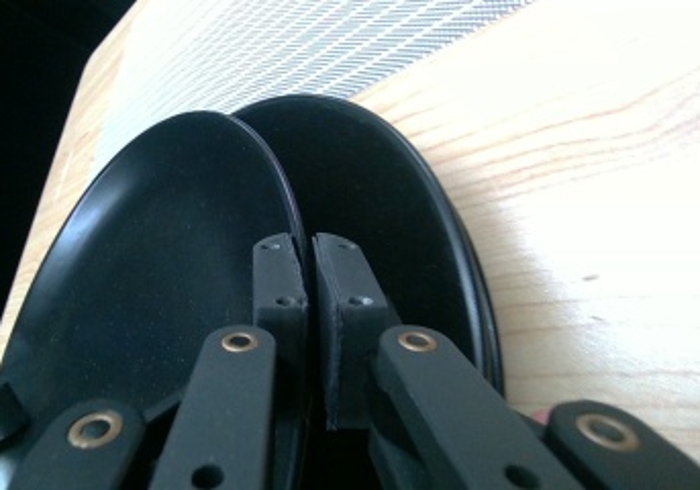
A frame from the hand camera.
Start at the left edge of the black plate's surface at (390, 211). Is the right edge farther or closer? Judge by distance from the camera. closer
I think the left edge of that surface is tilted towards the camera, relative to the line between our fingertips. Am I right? no
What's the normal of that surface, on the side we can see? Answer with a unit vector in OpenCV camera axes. (-0.72, -0.06, -0.69)
